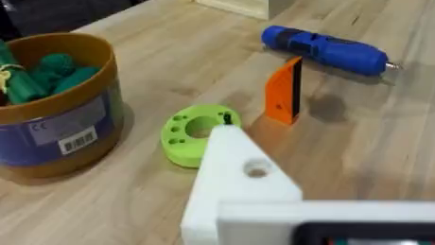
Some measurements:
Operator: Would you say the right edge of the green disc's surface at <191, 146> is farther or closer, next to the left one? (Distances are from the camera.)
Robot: Closer.
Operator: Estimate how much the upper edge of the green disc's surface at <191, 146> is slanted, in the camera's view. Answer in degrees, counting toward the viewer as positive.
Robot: -46
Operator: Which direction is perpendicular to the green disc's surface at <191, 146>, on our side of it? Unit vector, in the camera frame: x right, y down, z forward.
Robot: (-0.10, -0.75, -0.65)
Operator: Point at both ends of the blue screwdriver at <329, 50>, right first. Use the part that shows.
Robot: <398, 69> and <262, 32>
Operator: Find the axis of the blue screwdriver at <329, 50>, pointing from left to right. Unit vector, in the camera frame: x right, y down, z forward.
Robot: (0.76, 0.34, -0.55)
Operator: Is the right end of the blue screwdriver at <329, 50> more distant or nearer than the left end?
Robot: Nearer.
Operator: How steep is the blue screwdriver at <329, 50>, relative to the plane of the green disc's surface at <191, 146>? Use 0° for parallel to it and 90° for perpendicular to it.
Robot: 2°.
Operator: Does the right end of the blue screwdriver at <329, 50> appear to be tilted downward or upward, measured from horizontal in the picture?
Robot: Down.
